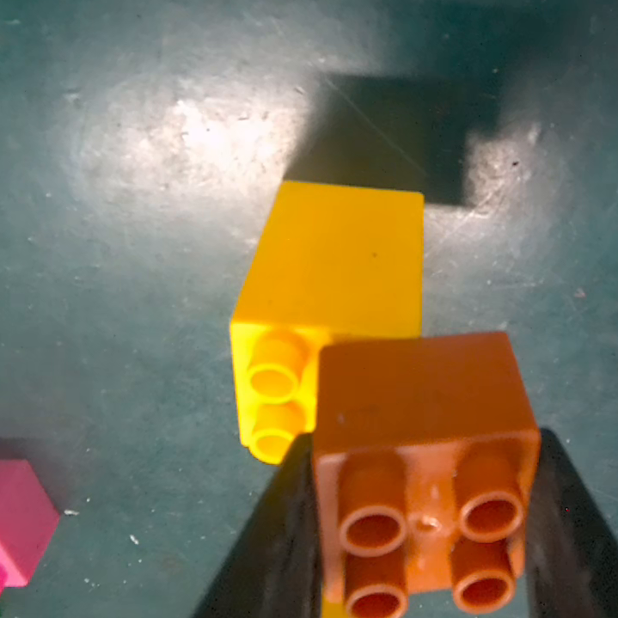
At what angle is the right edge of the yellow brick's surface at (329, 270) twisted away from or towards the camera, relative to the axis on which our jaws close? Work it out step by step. Normal (right, down, forward): x=0.00, y=-0.69, z=-0.73
Line between the fingertips: x=0.99, y=0.03, z=-0.16
Result: 6 degrees away from the camera
